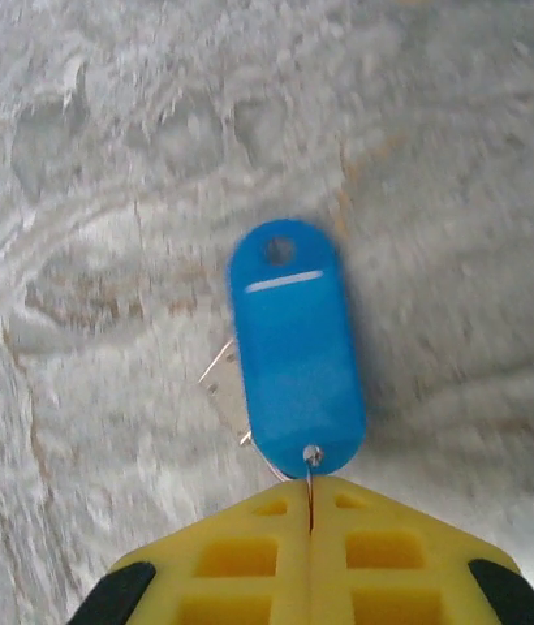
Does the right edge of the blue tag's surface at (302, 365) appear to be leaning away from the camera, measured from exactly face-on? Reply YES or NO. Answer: NO
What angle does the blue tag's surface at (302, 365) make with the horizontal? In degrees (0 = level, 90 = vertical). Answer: 18°
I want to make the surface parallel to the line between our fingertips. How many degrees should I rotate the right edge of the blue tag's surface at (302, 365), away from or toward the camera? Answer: Turn it away from the camera by 9°
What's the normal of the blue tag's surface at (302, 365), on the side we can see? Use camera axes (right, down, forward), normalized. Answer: x=-0.24, y=0.04, z=-0.97
